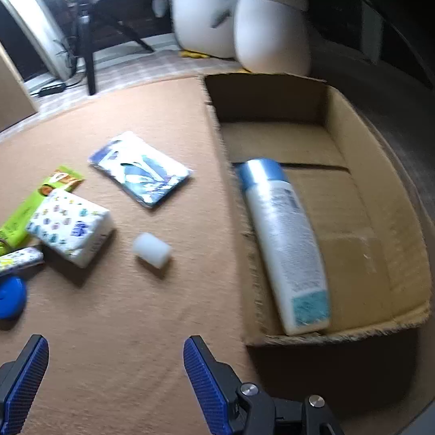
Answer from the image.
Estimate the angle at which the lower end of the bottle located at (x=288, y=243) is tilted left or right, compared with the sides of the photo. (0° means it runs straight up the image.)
right by 17 degrees
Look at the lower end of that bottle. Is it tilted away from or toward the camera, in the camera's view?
toward the camera
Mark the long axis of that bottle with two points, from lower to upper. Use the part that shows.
(x=308, y=333) and (x=253, y=158)
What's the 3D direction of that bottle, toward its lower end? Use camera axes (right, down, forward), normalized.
x=0.19, y=0.80, z=-0.57
